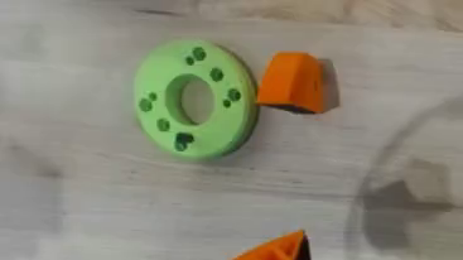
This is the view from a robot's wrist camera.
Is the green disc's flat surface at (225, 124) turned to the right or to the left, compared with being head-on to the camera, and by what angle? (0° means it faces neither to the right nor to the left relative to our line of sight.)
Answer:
24 deg left
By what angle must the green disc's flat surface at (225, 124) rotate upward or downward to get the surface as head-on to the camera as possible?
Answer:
Turn it 1 deg down
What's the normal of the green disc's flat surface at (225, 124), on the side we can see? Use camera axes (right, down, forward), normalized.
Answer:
[-0.39, 0.00, -0.92]
